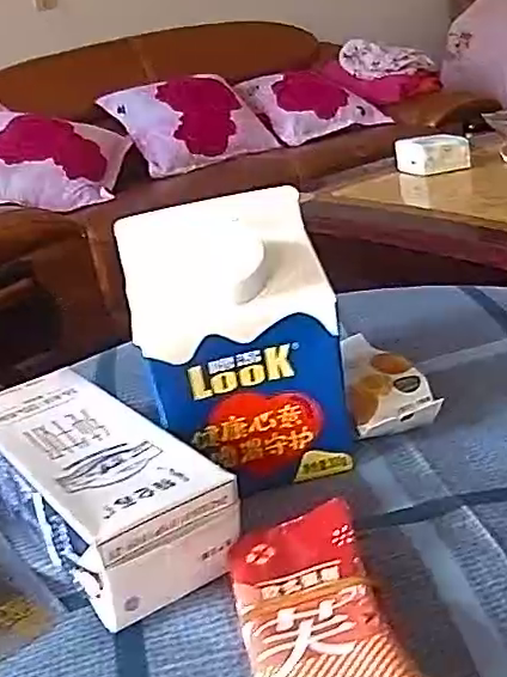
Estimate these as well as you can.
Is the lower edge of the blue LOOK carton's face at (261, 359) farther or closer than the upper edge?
farther

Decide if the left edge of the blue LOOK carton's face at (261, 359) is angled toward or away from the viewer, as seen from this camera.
toward

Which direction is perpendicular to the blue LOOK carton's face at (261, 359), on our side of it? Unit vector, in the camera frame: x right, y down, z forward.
x=0.23, y=0.32, z=-0.92

